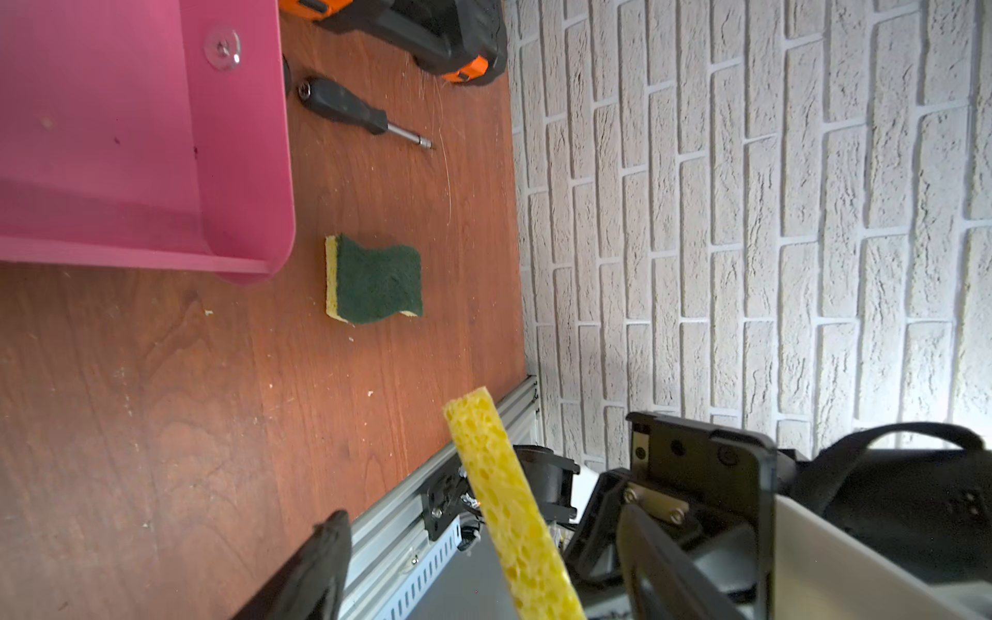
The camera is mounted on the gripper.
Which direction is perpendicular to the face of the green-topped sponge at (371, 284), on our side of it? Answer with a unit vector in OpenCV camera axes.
x=0.87, y=0.02, z=-0.50
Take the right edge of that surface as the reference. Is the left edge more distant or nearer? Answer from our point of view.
nearer
